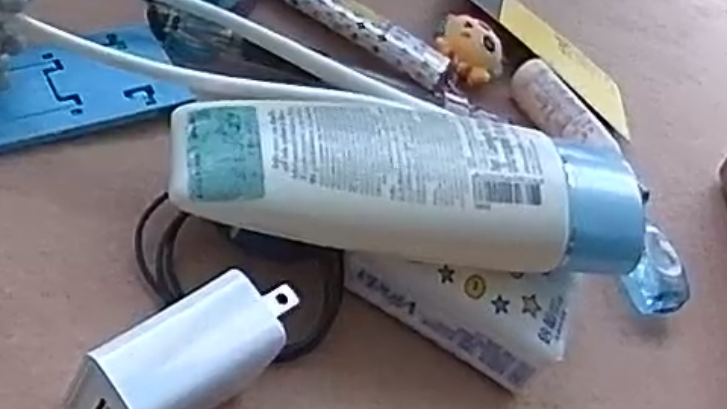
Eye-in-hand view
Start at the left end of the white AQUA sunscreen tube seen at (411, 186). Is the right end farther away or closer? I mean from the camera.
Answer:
farther away
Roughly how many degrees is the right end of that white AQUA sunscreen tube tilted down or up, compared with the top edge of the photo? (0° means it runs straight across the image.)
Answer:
9° down
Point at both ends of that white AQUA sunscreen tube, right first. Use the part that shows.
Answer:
(647, 227) and (169, 150)
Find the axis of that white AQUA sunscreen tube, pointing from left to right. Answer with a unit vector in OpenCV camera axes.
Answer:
(0.96, 0.14, 0.25)
